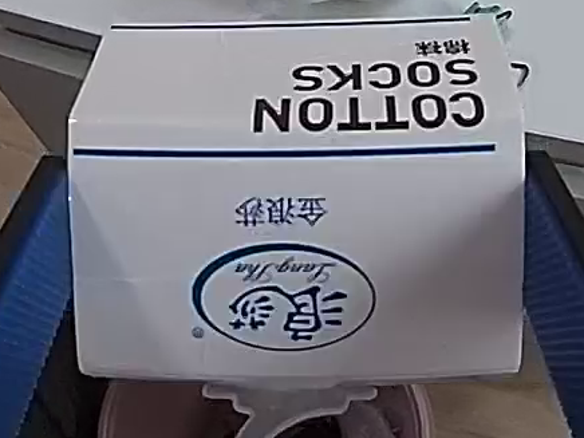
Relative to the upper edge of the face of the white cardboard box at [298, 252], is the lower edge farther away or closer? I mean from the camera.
farther away
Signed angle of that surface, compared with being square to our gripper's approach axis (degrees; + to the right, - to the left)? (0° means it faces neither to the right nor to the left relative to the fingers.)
-6
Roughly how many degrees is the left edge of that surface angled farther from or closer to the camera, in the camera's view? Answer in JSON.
{"direction": "farther", "degrees": 5}
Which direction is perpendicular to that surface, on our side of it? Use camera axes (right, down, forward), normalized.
[-0.09, 0.21, -0.97]
